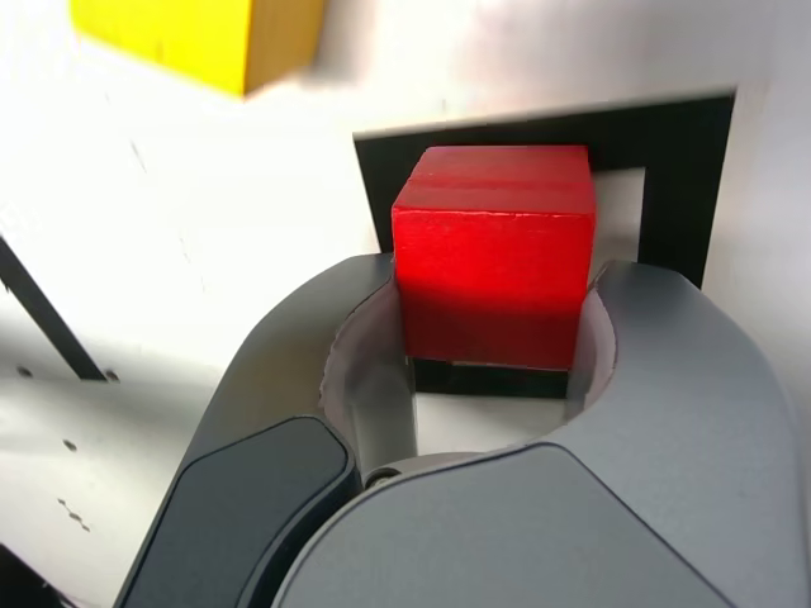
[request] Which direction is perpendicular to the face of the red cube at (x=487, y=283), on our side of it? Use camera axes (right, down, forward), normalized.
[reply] x=-0.23, y=0.50, z=-0.83
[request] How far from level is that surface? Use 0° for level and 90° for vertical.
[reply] 6 degrees
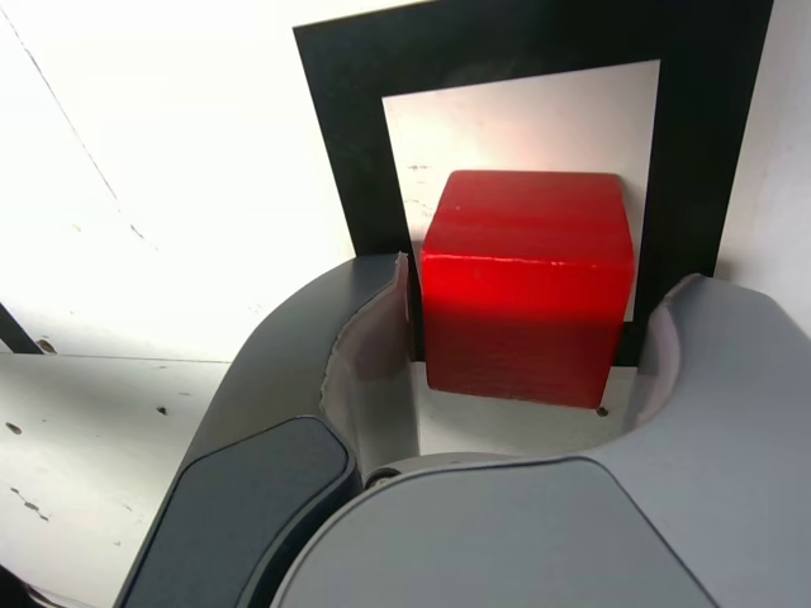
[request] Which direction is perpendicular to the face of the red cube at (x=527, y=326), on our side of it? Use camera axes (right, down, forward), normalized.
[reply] x=-0.27, y=0.58, z=-0.77
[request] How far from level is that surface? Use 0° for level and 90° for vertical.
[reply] 3 degrees
